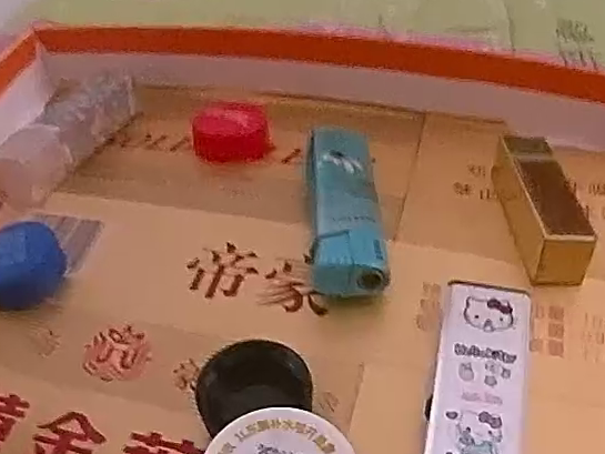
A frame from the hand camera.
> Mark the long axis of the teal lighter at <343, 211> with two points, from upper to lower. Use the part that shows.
<336, 126> and <349, 297>
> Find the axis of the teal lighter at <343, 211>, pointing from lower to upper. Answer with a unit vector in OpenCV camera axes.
x=0.00, y=-0.61, z=0.79
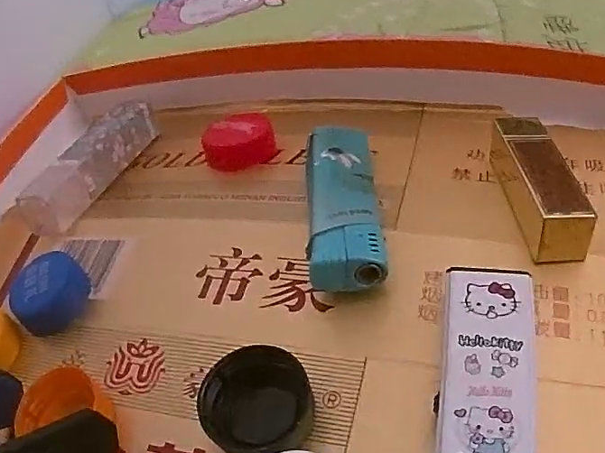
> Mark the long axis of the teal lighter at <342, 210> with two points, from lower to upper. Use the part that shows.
<350, 294> and <334, 125>
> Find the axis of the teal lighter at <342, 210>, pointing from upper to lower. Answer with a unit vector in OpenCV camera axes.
x=0.01, y=0.63, z=-0.78
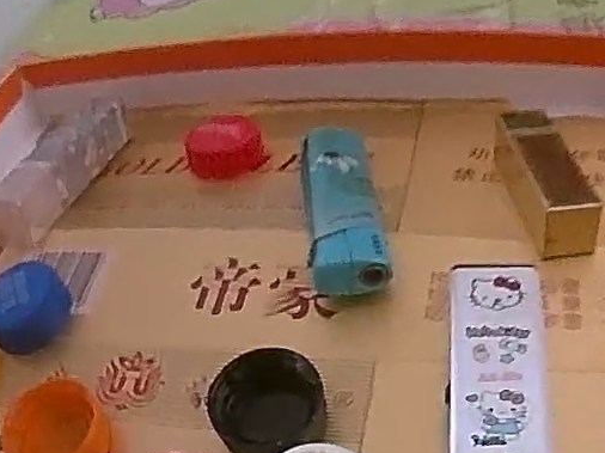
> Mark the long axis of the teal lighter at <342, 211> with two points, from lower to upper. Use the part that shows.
<355, 295> and <328, 126>
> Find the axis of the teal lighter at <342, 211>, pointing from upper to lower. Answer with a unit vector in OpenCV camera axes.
x=0.05, y=0.59, z=-0.80
